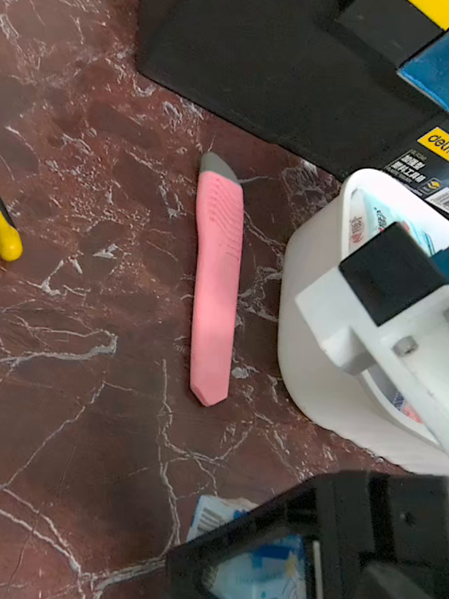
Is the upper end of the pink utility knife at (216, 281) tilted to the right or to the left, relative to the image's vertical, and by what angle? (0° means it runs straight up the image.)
Right by 3°.

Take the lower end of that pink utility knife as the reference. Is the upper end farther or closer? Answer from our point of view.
Farther.

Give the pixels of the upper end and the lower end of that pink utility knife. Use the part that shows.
(223, 152) and (209, 406)

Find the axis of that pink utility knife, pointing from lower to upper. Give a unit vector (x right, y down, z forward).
(0.04, -0.91, 0.40)

